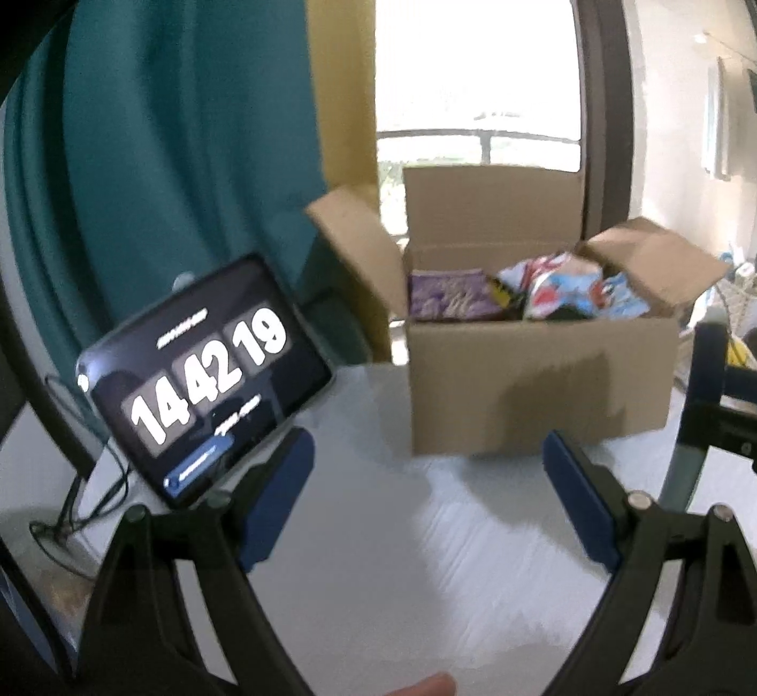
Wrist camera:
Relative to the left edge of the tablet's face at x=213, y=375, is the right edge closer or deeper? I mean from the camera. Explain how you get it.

Normal (right, down, forward): x=0.60, y=-0.16, z=-0.78
Result: Deeper

